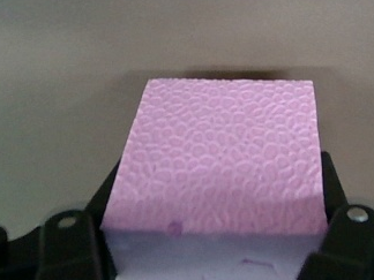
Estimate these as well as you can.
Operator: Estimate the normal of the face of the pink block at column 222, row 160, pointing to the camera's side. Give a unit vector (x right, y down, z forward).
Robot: (-0.09, -0.67, -0.74)
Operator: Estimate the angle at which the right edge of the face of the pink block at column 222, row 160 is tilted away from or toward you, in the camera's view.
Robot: toward me by 3°
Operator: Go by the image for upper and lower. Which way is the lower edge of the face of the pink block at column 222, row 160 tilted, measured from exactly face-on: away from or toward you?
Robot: toward me
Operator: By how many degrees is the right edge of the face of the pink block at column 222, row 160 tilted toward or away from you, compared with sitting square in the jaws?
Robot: away from me by 1°
